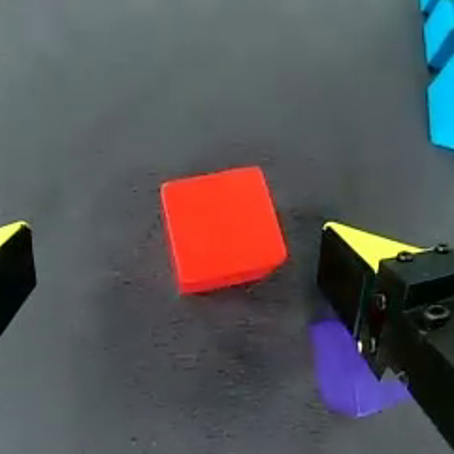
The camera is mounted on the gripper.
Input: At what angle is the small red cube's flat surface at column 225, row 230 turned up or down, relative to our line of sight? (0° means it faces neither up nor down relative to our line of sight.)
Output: 15° up
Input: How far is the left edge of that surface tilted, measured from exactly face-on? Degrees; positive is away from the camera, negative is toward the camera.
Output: -7
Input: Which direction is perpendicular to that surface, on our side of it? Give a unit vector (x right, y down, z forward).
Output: [0.13, -0.27, -0.95]
